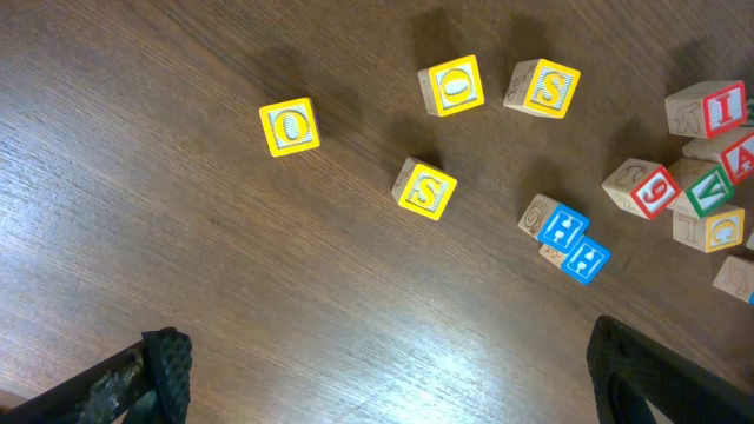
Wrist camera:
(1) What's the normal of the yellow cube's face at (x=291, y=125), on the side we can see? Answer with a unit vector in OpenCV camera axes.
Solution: (0.13, 0.29, -0.95)
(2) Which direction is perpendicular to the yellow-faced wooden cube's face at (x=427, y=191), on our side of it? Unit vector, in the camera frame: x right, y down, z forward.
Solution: (0.12, 0.29, -0.95)
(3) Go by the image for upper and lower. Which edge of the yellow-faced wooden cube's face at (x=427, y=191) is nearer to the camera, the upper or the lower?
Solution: The upper edge
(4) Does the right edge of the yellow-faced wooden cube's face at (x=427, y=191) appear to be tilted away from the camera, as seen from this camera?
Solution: Yes
